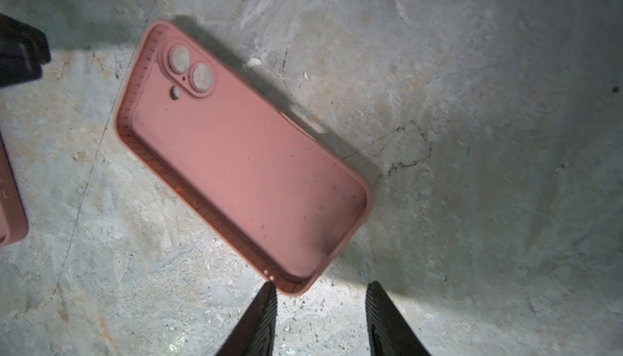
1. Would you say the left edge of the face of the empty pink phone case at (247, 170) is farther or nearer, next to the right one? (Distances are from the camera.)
Farther
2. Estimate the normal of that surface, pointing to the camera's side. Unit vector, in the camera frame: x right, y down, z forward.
x=-0.25, y=0.14, z=-0.96
